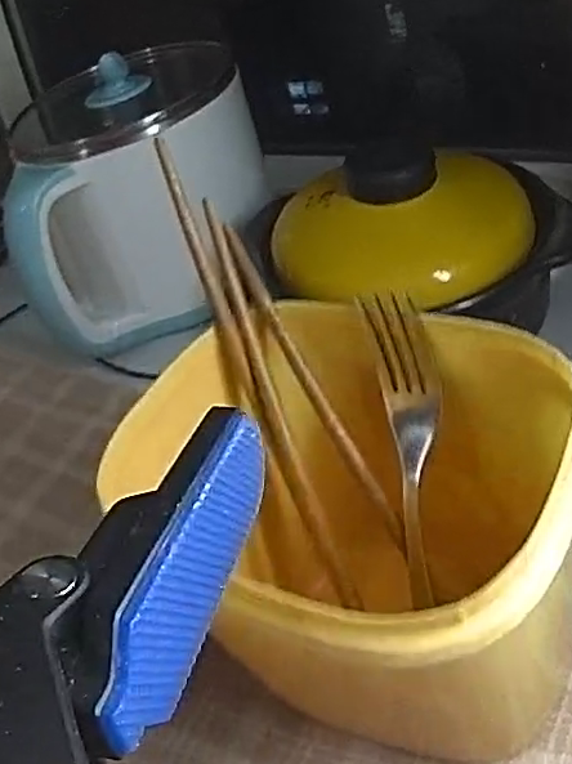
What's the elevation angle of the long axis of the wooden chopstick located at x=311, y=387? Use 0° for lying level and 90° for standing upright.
49°
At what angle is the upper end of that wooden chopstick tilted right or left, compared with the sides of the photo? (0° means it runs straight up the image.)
Left by 30°
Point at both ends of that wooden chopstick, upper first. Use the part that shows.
x=223, y=225 and x=407, y=544
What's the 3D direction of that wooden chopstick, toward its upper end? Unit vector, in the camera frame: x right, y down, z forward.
x=-0.49, y=-0.87, z=0.01
